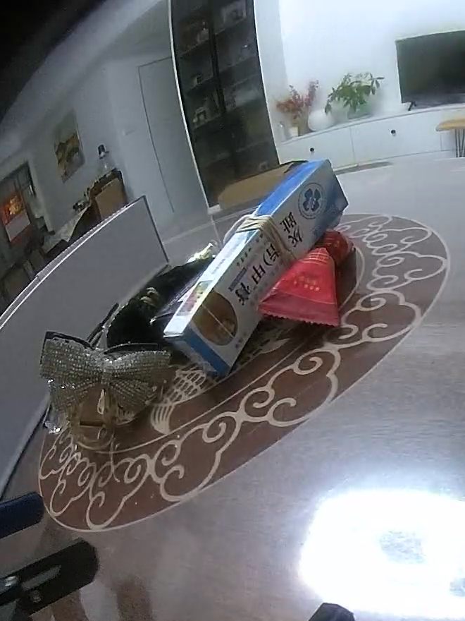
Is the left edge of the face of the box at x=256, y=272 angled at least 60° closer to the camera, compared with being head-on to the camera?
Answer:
No.
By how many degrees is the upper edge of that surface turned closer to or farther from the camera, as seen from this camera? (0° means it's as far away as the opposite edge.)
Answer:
Farther from the camera by 2°.
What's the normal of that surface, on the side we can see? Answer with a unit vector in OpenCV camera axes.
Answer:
[0.56, 0.01, -0.83]
